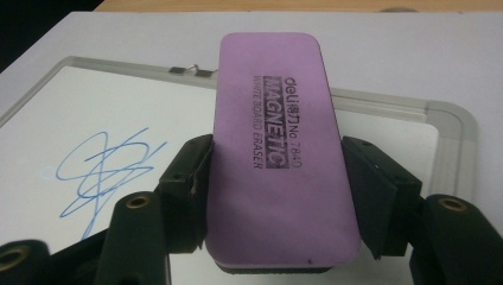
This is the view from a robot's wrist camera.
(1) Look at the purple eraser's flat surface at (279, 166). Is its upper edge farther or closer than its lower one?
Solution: Farther.
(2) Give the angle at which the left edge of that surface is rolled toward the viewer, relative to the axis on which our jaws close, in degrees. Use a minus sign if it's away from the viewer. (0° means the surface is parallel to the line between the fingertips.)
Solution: -2
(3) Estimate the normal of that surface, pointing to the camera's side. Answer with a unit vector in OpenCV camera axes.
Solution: x=-0.02, y=-0.47, z=-0.88
